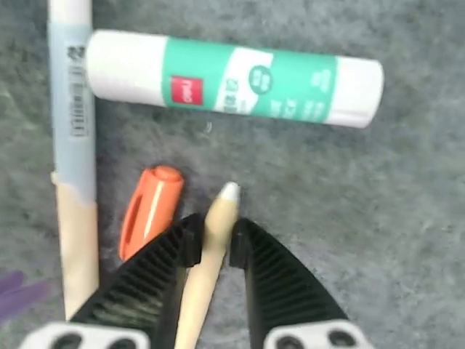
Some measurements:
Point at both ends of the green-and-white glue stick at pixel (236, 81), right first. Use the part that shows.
(380, 99) and (86, 63)

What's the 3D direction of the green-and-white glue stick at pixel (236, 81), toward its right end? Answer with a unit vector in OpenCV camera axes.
(0.99, 0.12, -0.03)

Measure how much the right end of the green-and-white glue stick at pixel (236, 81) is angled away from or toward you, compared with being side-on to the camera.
toward me by 3 degrees

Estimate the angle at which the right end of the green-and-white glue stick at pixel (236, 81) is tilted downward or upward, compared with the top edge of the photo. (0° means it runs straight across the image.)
downward by 7 degrees

